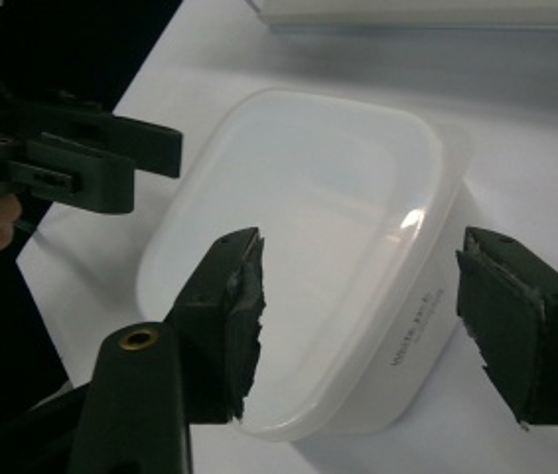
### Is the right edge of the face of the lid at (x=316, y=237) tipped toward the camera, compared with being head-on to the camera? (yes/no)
yes

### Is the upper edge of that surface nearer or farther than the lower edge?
farther

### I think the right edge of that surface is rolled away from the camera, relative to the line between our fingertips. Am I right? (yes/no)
no

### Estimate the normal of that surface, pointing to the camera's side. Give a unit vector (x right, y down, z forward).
(-0.64, -0.36, -0.67)

